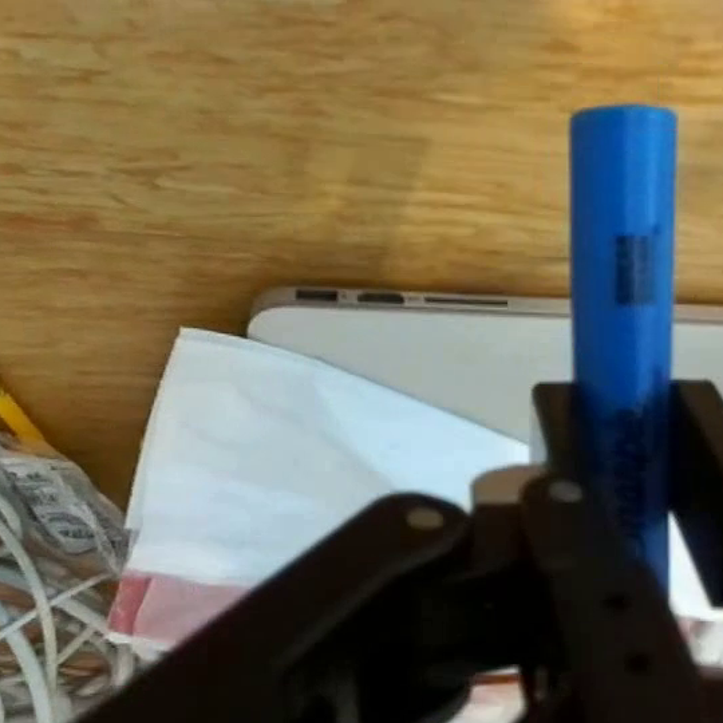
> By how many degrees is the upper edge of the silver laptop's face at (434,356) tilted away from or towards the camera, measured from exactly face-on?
44 degrees towards
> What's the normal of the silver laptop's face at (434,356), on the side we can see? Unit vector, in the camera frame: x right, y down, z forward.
x=0.03, y=0.69, z=-0.72
